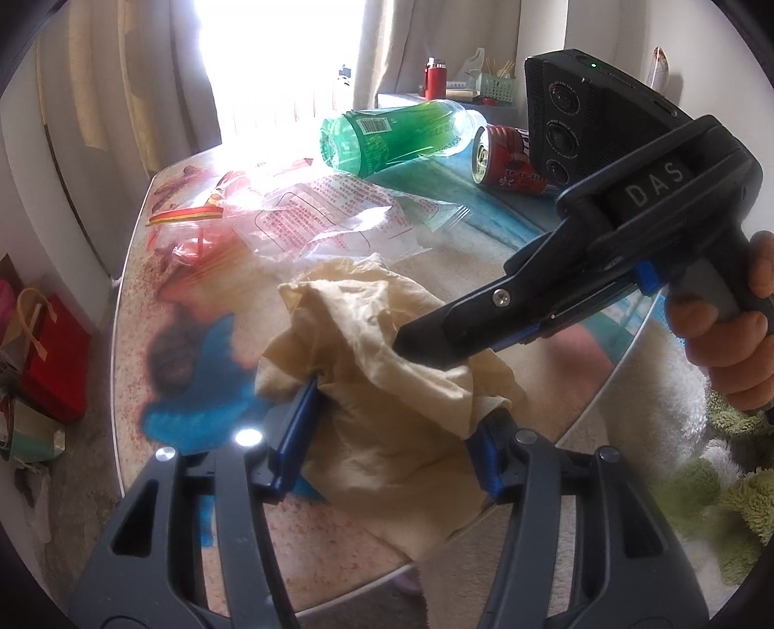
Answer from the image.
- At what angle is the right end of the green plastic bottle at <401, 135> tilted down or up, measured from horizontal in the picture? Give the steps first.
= Ends: right <483, 124>; left <320, 154>
Result: Up by 11°
